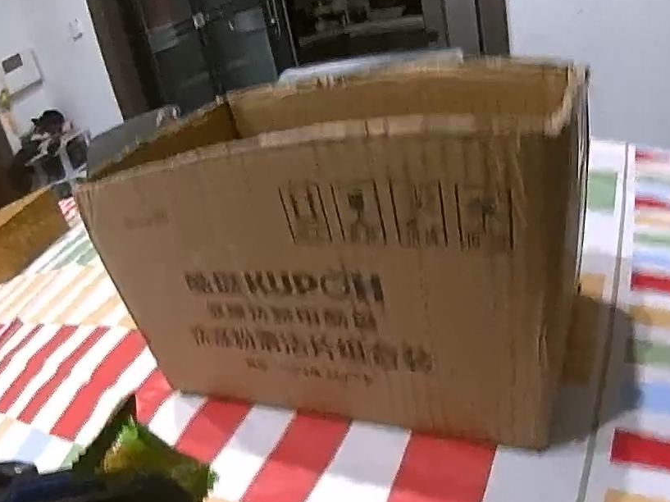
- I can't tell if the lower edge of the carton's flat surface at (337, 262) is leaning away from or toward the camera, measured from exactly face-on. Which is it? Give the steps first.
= Normal (right, down, forward): [-0.44, 0.52, -0.73]
Result: Away
